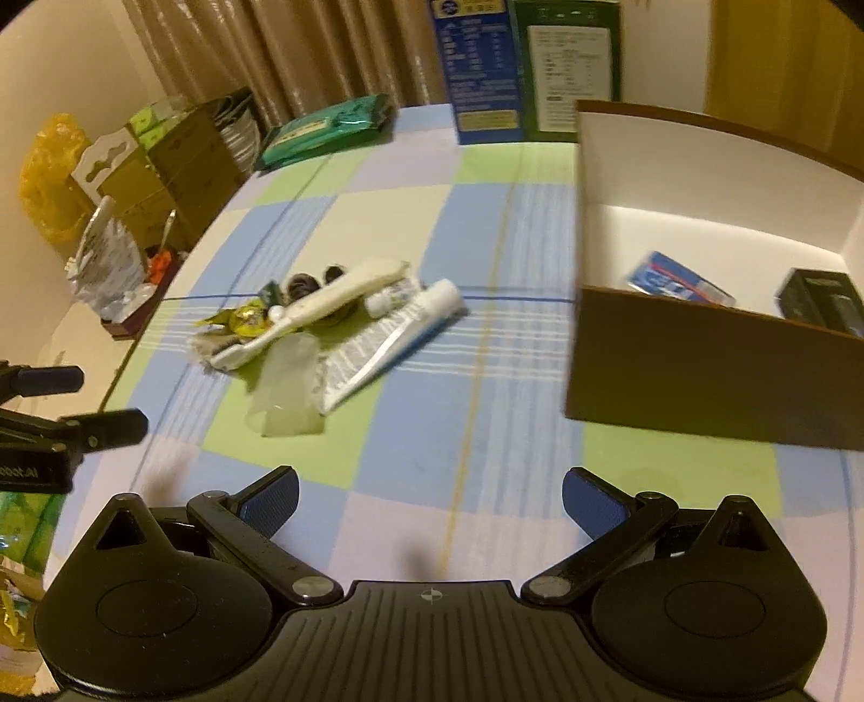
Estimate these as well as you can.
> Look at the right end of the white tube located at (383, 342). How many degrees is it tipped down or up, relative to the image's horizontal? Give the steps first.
Ends: right (458, 290); left (309, 397)
Result: 36 degrees up
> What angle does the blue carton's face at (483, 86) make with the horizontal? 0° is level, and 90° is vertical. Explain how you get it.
Normal (right, down, forward): (-0.15, 0.81, -0.56)
Up: (-0.20, -0.57, -0.80)
Result: 89 degrees
